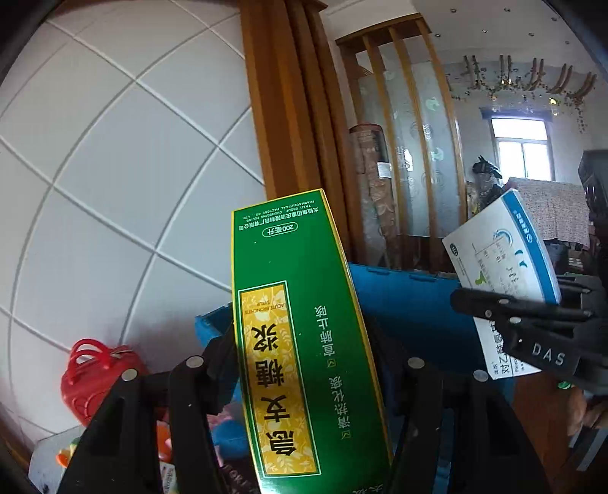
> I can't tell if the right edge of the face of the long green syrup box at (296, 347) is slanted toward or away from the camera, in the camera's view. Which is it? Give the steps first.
Normal (right, down, forward): x=-0.13, y=-0.54, z=-0.83
Result: Toward the camera.
